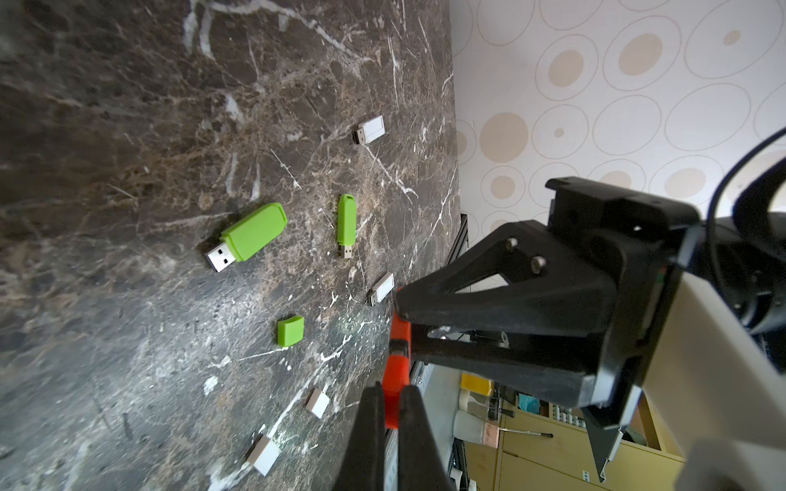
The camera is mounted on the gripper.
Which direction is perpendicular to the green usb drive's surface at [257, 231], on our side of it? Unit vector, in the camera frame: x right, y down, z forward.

(0.89, 0.07, -0.45)

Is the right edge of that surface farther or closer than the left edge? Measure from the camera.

Farther.

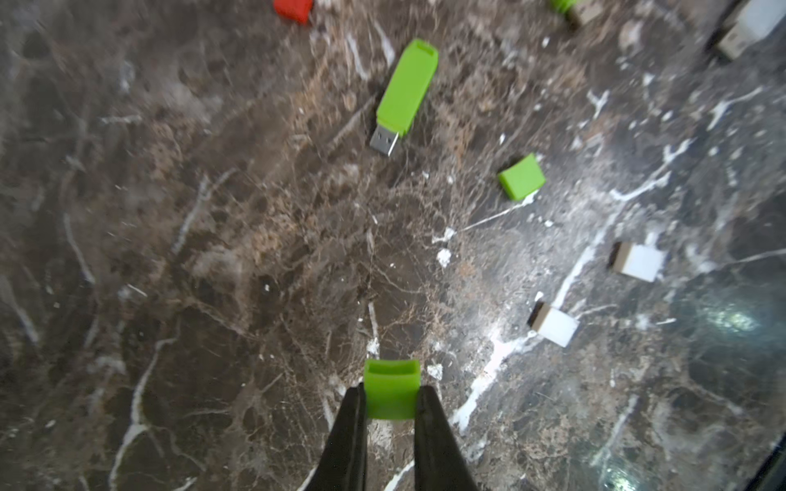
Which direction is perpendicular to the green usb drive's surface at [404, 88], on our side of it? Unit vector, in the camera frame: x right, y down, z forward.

(-0.03, 0.09, -1.00)

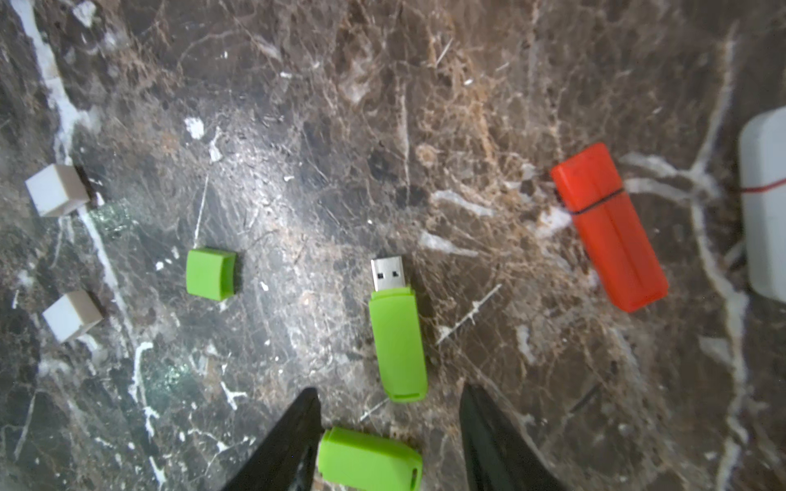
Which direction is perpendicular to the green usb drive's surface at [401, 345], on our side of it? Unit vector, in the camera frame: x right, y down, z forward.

(-0.19, 0.14, -0.97)

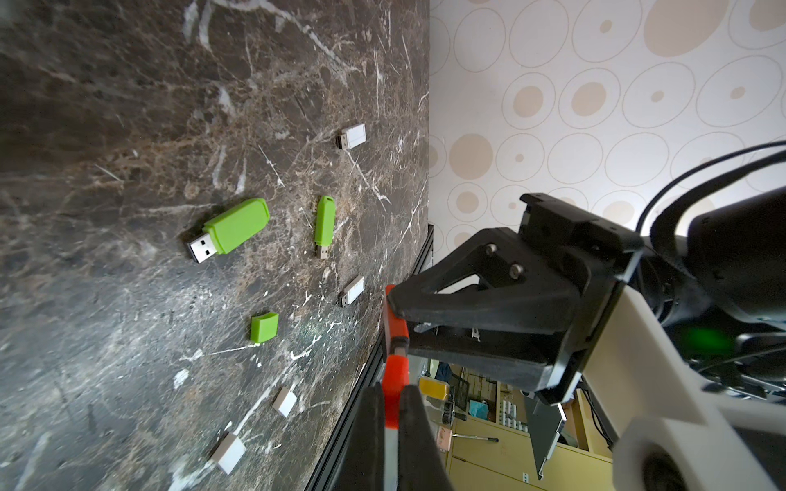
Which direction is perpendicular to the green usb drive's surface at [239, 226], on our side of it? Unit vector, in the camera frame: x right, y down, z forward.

(0.93, 0.12, -0.34)

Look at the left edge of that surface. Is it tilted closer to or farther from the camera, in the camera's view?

Closer to the camera.

